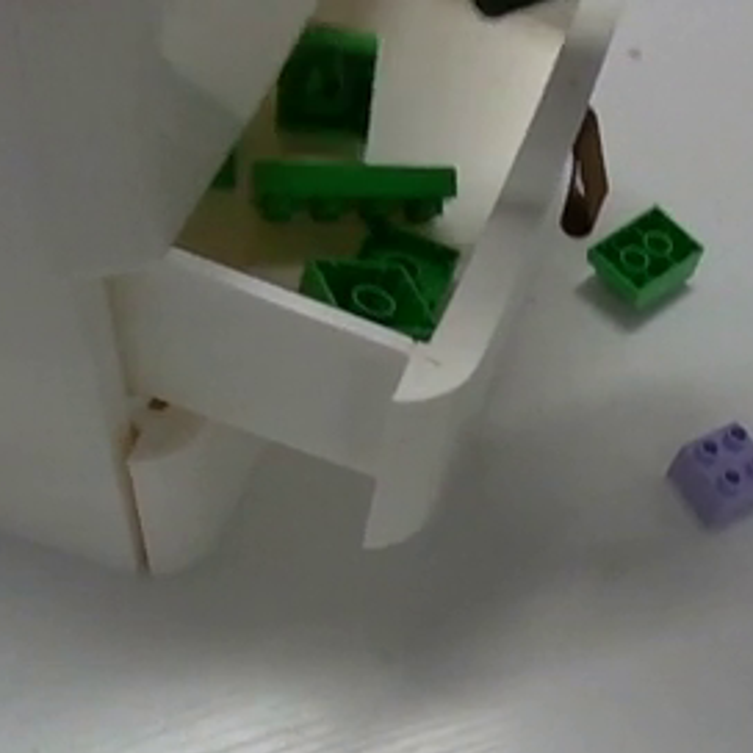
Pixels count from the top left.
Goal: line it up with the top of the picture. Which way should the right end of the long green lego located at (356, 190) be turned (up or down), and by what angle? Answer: turn it 3 degrees up
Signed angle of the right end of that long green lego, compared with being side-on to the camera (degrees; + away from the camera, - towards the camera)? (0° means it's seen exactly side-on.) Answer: 8
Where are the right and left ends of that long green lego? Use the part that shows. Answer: (458, 195) and (252, 185)
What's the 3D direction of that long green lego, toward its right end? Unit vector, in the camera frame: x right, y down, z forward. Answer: x=0.99, y=-0.02, z=0.16
